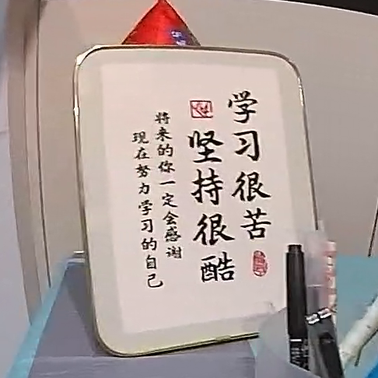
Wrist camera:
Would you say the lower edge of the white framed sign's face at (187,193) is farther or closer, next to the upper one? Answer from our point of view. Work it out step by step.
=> Normal (right, down, forward): (0.28, -0.16, -0.95)
Result: closer
